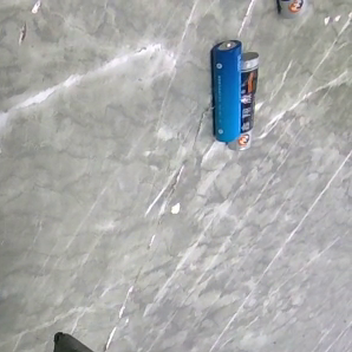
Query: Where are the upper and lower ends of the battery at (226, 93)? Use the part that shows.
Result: (226, 41) and (227, 142)
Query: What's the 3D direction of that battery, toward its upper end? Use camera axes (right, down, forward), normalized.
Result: (-0.11, -0.83, -0.54)
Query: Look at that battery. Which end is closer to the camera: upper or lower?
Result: Upper
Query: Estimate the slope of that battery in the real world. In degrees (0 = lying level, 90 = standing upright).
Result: 2 deg
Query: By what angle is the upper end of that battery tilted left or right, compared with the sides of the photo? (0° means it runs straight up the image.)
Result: Left by 1 deg
